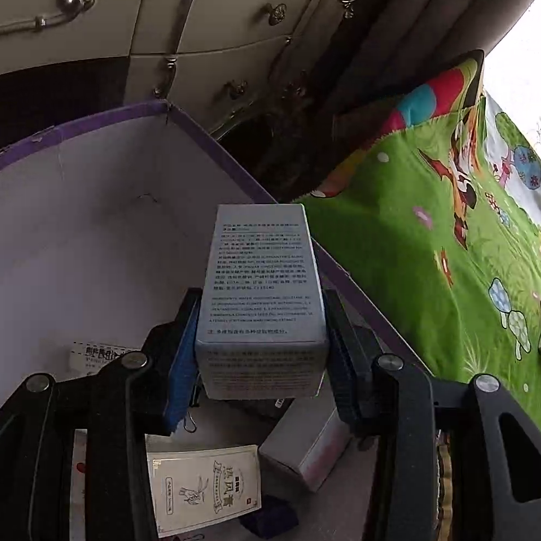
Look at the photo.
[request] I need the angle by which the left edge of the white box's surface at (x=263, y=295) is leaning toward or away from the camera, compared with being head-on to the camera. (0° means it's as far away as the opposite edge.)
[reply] 6° toward the camera
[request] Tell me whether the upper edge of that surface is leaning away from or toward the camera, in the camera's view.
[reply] away from the camera
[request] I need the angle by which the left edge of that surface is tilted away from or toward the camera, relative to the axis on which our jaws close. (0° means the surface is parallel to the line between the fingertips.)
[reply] 3° toward the camera
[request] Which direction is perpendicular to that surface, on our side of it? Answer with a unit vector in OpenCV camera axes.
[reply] x=0.09, y=-0.72, z=-0.69
